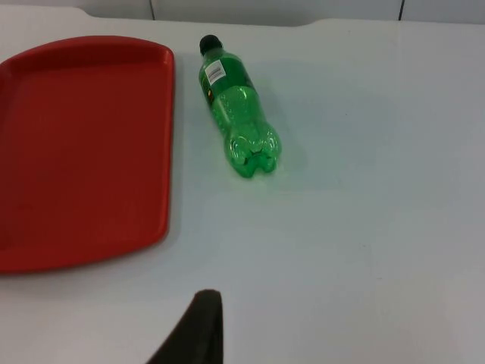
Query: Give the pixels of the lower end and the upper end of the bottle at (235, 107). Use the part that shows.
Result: (265, 174) and (204, 36)
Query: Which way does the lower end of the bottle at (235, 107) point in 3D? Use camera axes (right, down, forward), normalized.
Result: [0.31, 0.77, -0.55]
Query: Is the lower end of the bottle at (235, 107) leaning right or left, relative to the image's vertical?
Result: Right
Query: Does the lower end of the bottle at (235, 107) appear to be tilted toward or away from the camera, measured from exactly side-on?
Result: Toward
